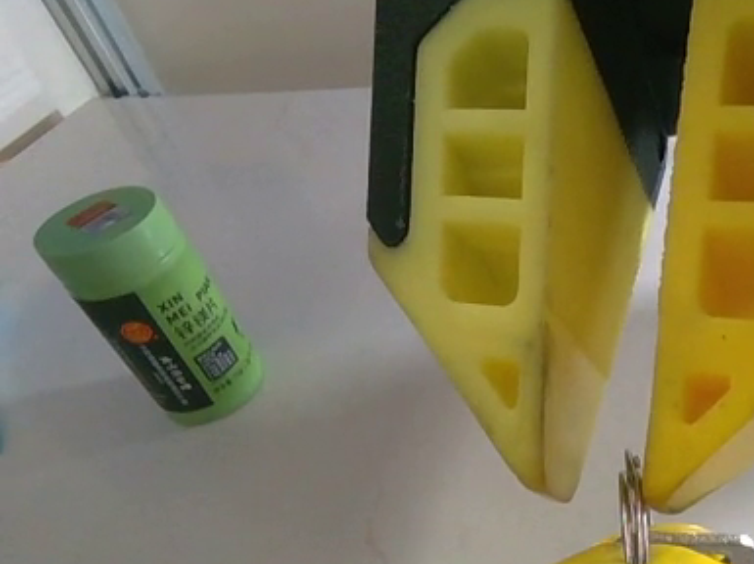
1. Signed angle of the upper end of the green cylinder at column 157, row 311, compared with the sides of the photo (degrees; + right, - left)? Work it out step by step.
Ends: upper column 78, row 199; lower column 229, row 414
Result: -35
